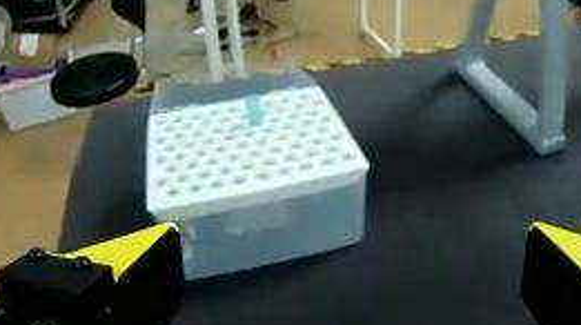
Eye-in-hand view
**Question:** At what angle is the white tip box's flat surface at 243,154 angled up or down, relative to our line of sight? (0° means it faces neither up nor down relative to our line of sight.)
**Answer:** 53 degrees up

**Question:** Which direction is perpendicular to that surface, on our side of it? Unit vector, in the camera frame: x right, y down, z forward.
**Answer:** x=-0.05, y=-0.78, z=-0.62

